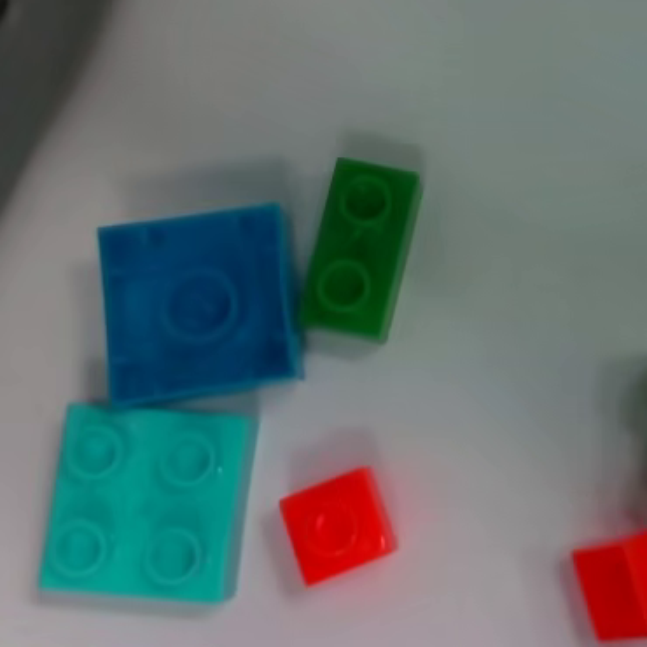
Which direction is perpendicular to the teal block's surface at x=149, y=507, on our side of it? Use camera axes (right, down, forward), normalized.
[-0.21, -0.13, -0.97]
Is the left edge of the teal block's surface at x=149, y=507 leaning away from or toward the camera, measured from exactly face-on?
away from the camera
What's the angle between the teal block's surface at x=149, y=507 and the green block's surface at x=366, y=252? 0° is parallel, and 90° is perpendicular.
2°
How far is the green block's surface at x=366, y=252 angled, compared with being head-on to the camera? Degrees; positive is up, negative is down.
13
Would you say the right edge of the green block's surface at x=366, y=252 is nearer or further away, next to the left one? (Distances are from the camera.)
nearer
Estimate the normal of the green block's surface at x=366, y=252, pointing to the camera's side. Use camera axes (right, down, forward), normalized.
[-0.20, -0.16, -0.97]
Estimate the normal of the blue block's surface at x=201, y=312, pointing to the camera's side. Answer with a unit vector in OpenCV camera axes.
[-0.20, -0.11, -0.97]
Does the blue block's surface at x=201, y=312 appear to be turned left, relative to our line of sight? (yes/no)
yes
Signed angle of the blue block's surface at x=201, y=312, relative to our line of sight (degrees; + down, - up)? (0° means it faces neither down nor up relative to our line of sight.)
-7
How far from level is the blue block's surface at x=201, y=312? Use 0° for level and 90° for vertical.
1°
